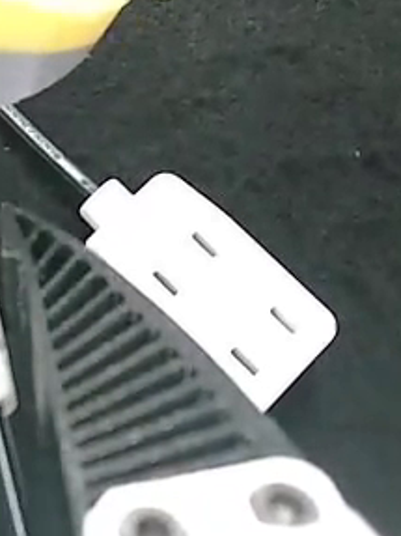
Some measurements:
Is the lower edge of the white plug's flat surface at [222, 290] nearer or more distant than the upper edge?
Nearer
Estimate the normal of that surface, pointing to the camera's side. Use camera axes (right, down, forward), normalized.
(0.16, -0.23, -0.96)
